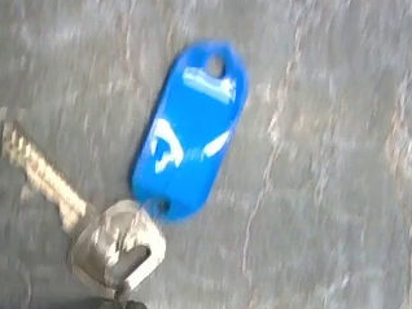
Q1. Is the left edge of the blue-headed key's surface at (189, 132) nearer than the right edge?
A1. yes

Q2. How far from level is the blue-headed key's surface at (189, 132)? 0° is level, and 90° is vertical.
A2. 1 deg

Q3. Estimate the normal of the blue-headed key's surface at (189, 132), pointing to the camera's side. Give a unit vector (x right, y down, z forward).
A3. x=0.37, y=0.00, z=-0.93

